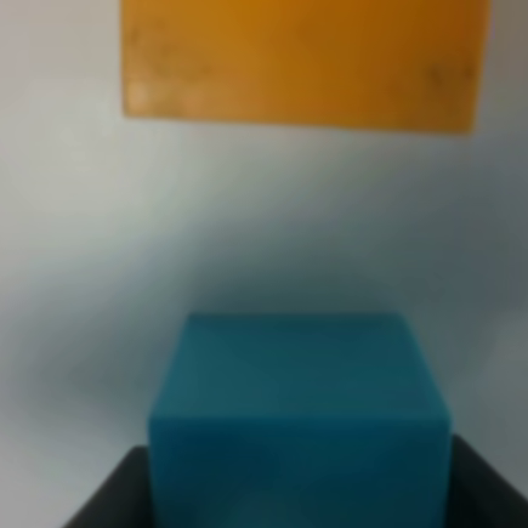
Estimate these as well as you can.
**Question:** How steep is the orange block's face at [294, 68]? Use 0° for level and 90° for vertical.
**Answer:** 0 degrees

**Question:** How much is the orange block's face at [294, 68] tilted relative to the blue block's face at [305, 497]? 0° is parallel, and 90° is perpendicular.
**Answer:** 2 degrees

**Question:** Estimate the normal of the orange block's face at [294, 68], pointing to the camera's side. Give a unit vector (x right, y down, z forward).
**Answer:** (-0.02, 0.23, -0.97)

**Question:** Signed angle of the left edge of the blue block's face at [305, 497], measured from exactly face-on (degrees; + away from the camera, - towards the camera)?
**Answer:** -3

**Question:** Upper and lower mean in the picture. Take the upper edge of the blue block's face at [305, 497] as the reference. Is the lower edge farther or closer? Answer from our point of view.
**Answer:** farther

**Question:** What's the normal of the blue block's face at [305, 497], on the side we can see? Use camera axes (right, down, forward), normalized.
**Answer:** (0.00, 0.22, -0.98)

